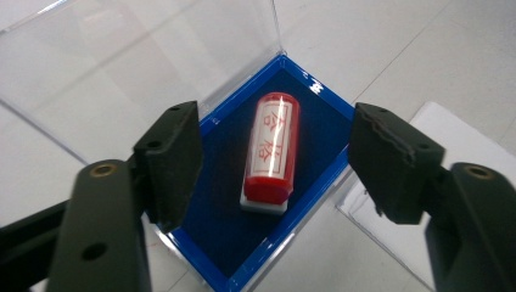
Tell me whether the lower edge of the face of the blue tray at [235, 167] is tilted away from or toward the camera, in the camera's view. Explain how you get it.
Normal (right, down, forward): x=0.03, y=-0.38, z=-0.92
Result: toward

